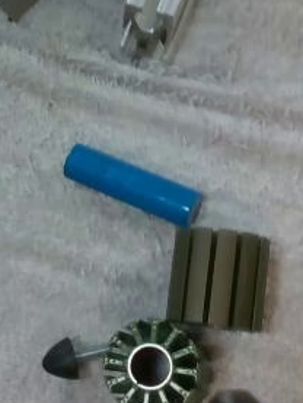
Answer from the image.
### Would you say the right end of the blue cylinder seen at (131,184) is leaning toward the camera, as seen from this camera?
yes

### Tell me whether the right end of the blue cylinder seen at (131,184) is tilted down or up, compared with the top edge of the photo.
down

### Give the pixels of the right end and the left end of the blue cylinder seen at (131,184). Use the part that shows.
(197,212) and (67,157)

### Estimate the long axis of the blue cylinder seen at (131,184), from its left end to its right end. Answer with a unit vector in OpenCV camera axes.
x=0.88, y=0.38, z=-0.27

